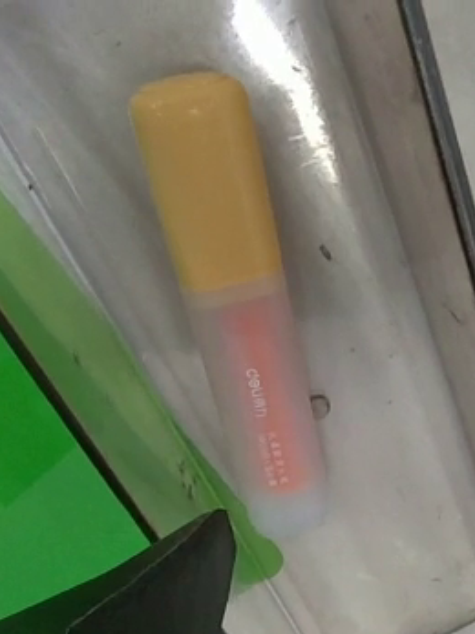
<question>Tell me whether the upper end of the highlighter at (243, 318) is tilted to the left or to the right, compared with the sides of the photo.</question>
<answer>To the left.</answer>
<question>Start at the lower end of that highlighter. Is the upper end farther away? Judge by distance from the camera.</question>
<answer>No.</answer>
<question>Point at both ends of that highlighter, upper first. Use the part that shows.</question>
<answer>(181, 75) and (299, 533)</answer>
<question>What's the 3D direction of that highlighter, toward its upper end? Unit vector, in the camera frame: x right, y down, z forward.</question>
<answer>[-0.22, -0.90, -0.39]</answer>
